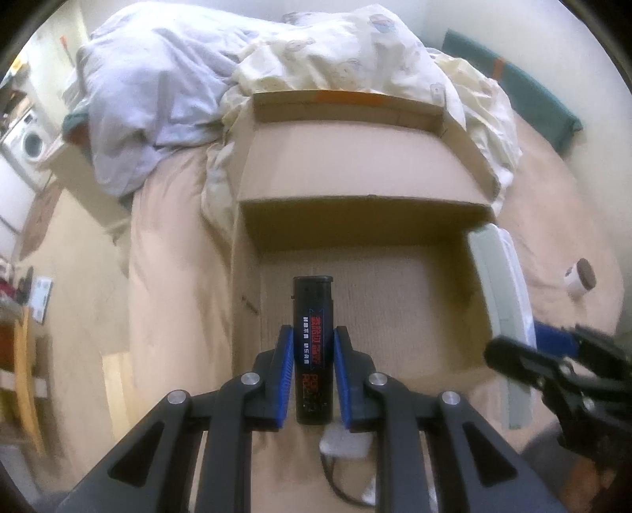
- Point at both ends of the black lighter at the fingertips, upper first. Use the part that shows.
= [310, 276] and [316, 424]
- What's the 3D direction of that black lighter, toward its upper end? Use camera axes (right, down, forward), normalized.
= x=-0.04, y=-0.99, z=0.16
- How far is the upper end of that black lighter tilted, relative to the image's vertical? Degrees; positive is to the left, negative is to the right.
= 2
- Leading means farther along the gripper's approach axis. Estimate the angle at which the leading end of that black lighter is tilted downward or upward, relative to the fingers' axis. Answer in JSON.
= {"direction": "up", "degrees": 68}
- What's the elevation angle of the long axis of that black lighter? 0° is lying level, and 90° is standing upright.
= 18°
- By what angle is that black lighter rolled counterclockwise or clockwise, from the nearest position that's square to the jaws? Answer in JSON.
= {"direction": "CCW", "degrees": 3}
